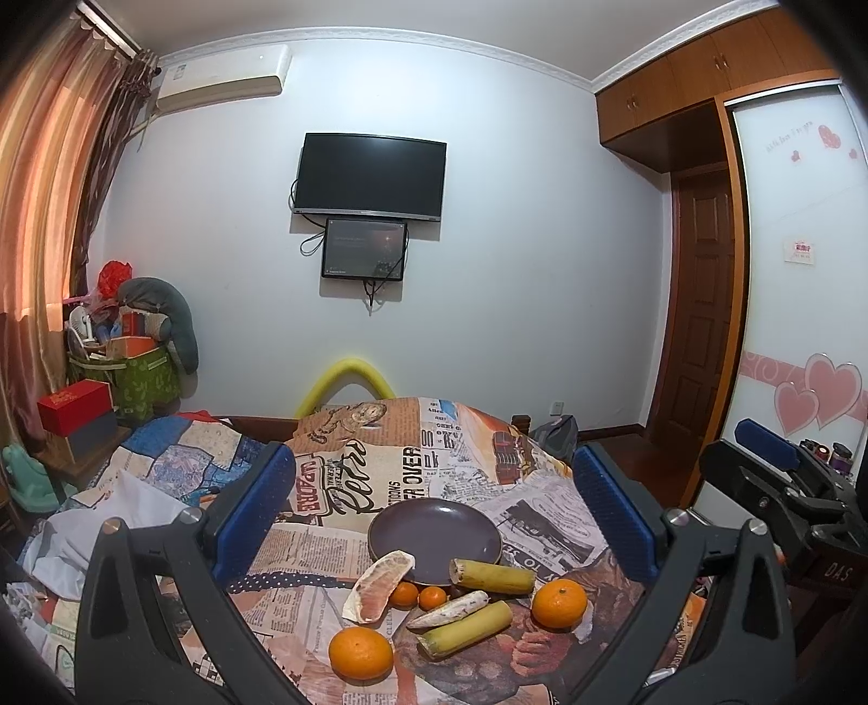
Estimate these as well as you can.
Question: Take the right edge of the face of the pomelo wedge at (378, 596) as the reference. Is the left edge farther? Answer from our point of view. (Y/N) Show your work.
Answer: Normal (right, down, forward): x=-0.16, y=-0.92, z=-0.36
Result: Y

